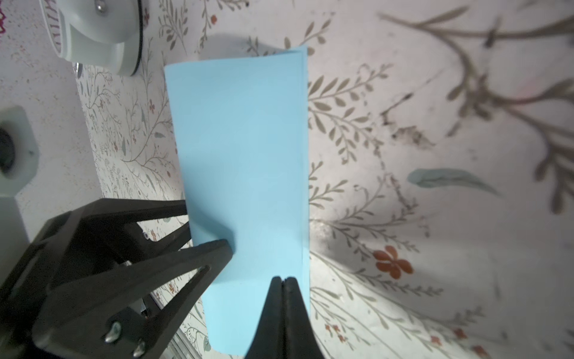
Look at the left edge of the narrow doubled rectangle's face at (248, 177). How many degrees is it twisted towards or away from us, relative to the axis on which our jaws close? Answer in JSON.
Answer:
{"direction": "away", "degrees": 17}
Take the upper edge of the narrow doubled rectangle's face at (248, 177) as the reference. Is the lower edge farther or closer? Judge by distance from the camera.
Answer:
farther
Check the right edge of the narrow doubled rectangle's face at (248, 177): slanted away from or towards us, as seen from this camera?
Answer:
towards
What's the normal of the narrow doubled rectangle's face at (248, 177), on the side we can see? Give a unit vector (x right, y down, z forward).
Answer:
[-0.28, 0.26, -0.93]
